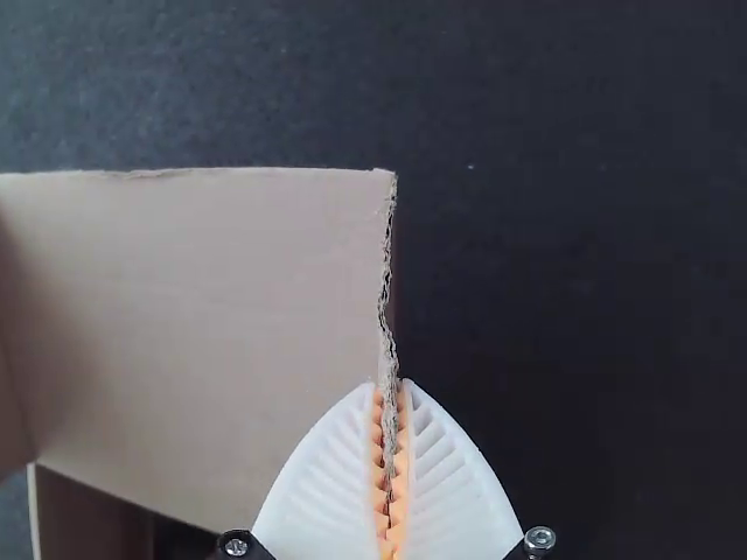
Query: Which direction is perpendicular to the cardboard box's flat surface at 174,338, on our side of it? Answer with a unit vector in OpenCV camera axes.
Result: x=-0.28, y=0.17, z=-0.94
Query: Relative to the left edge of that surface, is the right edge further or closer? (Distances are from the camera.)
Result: closer
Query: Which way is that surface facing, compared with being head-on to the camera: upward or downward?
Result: down
